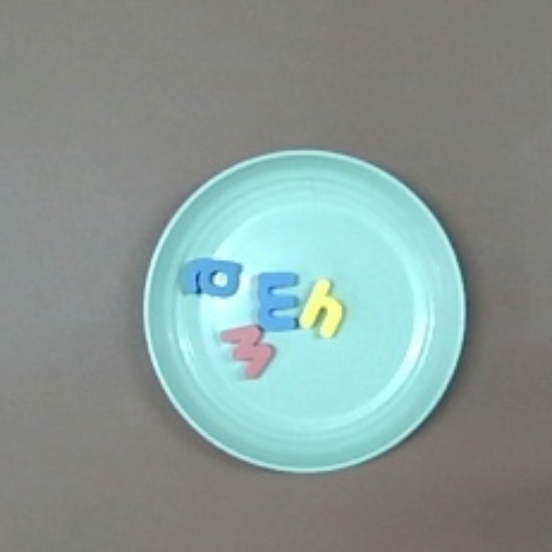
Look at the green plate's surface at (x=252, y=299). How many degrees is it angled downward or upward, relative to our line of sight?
1 degree upward
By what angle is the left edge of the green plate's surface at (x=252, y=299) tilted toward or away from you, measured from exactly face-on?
5 degrees away from me
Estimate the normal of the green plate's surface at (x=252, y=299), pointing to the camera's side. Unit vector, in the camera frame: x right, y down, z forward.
(-0.06, -0.04, -1.00)
